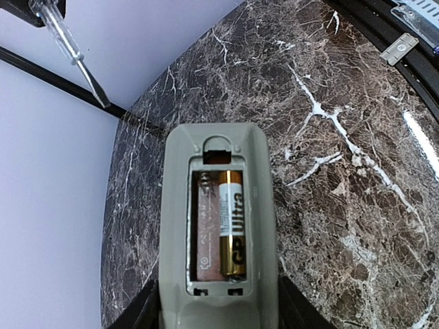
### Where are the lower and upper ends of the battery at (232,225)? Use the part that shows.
(232,279) and (230,170)

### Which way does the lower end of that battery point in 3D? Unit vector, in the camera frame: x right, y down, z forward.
(0.01, 0.92, -0.39)

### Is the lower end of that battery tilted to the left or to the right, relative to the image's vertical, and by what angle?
1° to the right

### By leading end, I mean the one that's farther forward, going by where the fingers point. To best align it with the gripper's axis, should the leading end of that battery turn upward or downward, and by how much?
turn it 43° downward

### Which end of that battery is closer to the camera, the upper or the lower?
the lower end

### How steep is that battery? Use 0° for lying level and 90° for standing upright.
3°

